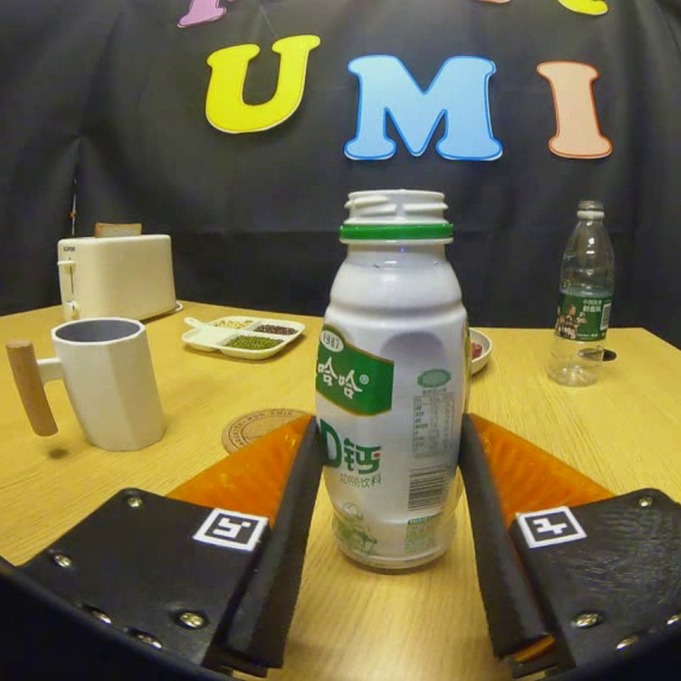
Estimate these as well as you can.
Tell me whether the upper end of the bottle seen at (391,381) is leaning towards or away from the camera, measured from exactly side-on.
towards

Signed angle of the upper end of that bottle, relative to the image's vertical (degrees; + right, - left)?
3

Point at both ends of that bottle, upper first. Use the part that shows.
(402,189) and (380,568)

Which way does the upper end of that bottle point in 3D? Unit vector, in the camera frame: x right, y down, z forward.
x=0.03, y=-0.97, z=-0.23

